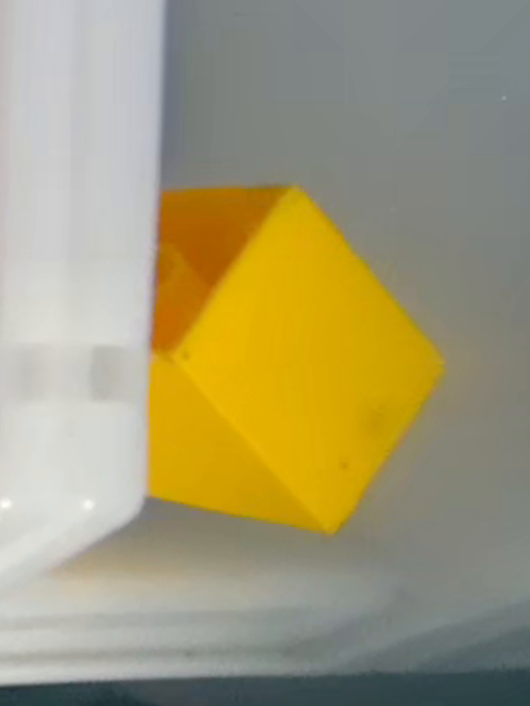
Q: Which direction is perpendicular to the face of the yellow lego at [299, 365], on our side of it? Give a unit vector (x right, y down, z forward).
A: [0.81, 0.08, -0.58]
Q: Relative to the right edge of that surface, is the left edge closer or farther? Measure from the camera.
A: Closer
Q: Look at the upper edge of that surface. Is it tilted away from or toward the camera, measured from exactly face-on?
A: Toward the camera
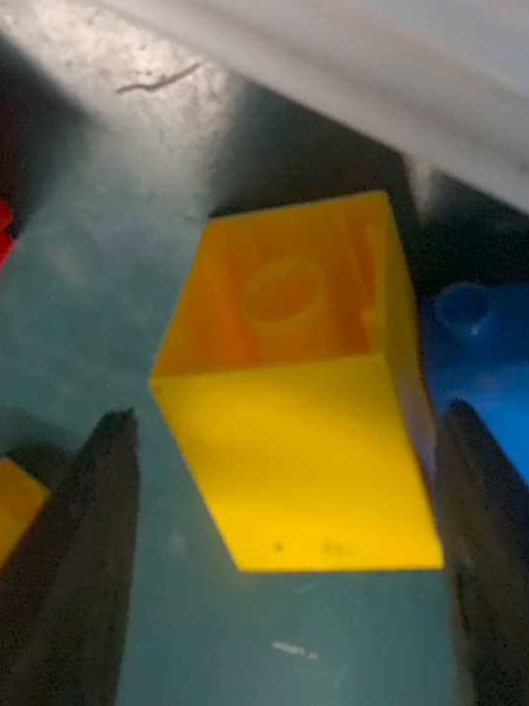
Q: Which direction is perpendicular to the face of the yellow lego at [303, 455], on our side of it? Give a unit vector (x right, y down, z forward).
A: [-0.13, 0.71, -0.70]
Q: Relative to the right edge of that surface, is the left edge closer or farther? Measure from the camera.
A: Farther
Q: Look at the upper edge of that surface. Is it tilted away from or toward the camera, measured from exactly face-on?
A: Toward the camera
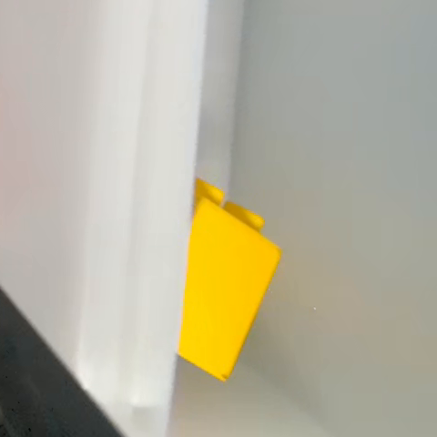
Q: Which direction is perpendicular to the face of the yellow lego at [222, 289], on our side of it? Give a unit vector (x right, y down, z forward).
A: [0.73, 0.21, -0.66]
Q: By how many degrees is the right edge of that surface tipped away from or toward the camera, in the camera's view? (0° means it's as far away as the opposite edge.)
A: Away from the camera by 48 degrees
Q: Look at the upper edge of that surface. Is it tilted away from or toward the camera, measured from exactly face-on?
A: Toward the camera
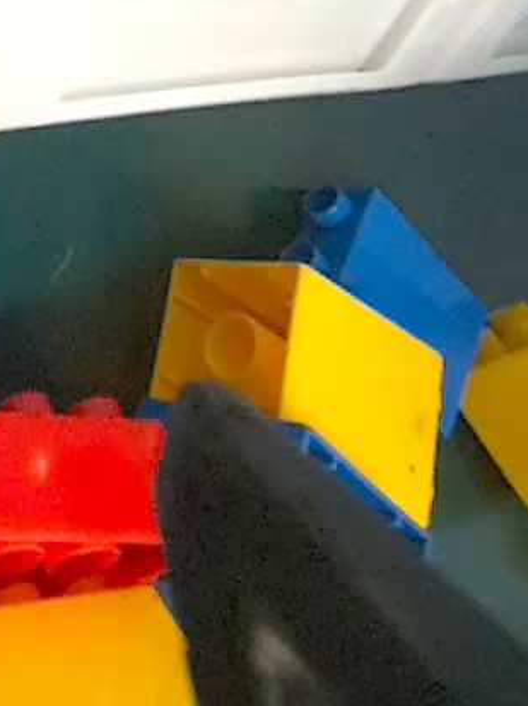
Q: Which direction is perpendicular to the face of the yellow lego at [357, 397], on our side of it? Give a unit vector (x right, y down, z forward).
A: [0.75, -0.04, -0.66]
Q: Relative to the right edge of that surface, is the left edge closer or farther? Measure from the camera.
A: Closer
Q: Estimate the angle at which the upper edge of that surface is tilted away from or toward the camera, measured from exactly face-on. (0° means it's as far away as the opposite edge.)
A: Away from the camera by 3 degrees
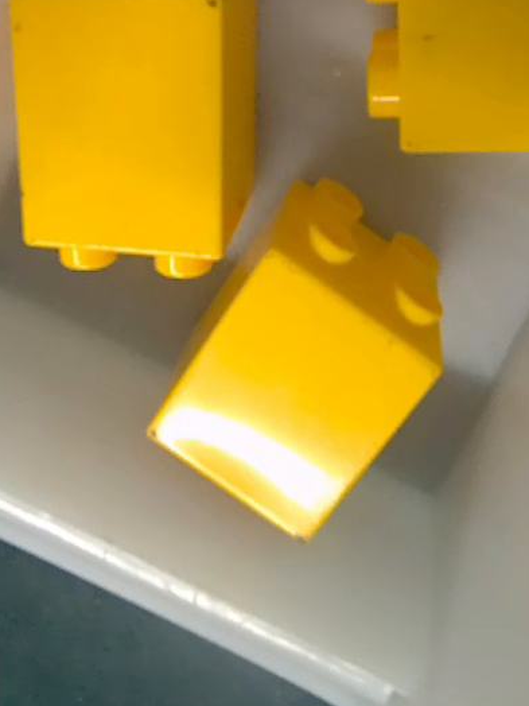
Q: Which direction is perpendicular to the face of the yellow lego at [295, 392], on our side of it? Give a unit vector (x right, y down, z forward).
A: [-0.14, 0.44, -0.89]
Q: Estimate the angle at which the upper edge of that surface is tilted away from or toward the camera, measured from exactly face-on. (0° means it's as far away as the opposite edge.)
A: Toward the camera by 29 degrees
